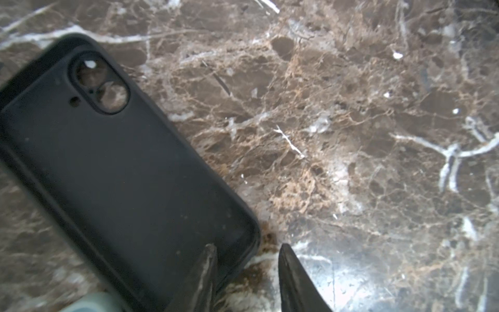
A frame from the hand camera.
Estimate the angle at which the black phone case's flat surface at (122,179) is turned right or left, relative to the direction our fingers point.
7° right.

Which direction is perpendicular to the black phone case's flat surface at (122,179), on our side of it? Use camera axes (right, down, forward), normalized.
x=0.13, y=-0.12, z=-0.98

